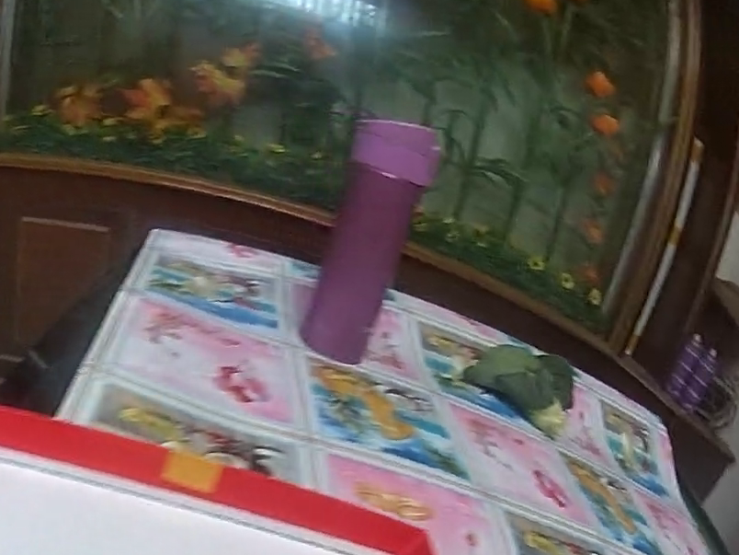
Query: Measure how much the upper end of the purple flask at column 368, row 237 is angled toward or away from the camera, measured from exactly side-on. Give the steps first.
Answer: Ends: upper column 401, row 116; lower column 328, row 358
Axis, lower to upper (right, down, forward): [0.34, -0.91, -0.24]
Result: Toward by 11 degrees
